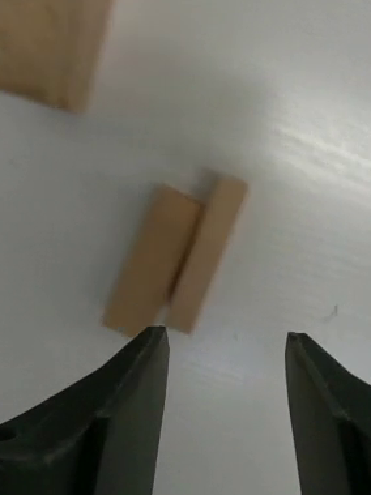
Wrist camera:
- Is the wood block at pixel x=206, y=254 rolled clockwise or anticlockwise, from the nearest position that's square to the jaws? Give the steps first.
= Ends: upper x=236, y=179; lower x=176, y=329
Axis, lower to upper (right, down, forward): [0.36, -0.91, -0.22]
Fingers: [0.05, -0.73, 0.69]
Result: Clockwise
